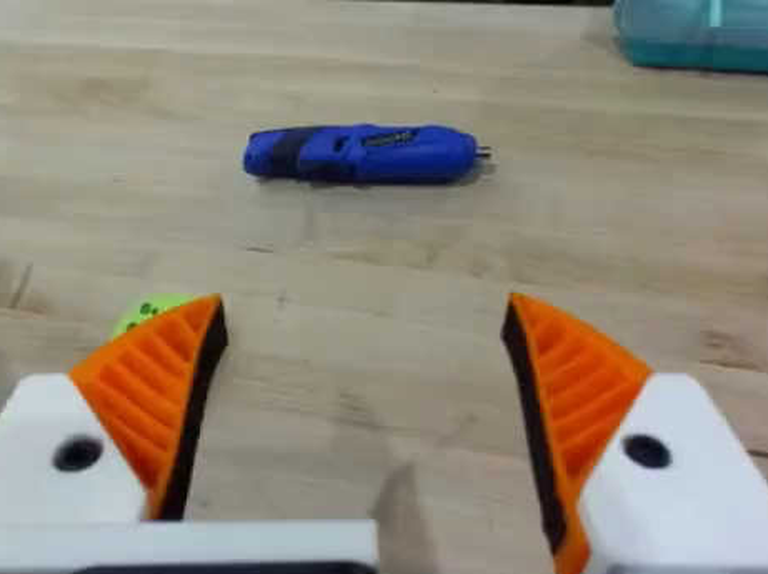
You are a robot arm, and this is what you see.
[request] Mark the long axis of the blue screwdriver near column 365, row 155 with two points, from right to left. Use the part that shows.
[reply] column 488, row 156 and column 243, row 153
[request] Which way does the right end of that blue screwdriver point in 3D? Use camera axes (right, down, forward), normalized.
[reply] [0.99, 0.05, -0.11]
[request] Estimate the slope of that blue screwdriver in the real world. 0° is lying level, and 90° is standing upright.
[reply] 1°
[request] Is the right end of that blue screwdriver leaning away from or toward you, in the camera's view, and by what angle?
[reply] 9° toward me
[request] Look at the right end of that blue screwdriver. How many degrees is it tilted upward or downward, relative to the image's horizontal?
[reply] 1° downward
